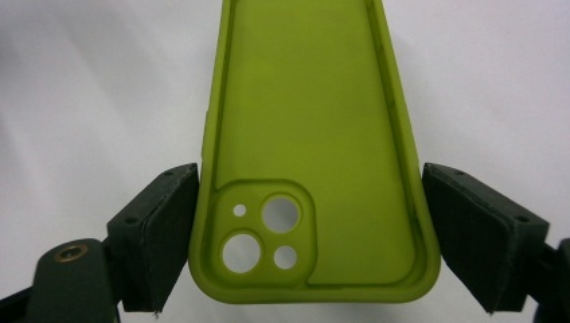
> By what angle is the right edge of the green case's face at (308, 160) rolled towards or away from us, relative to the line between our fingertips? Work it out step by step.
Normal (right, down, forward): (0.02, -0.41, -0.91)
Line between the fingertips: (1.00, 0.01, 0.01)
Result: 1° away from us
